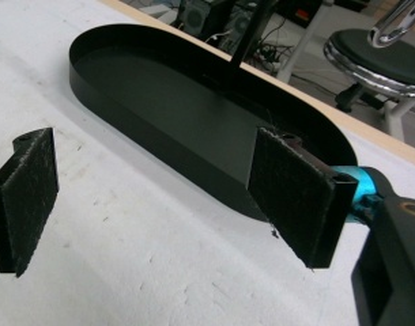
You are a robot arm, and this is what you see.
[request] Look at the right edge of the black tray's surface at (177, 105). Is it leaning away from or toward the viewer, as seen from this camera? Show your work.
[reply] Normal (right, down, forward): (0.34, -0.63, -0.70)
Result: Away
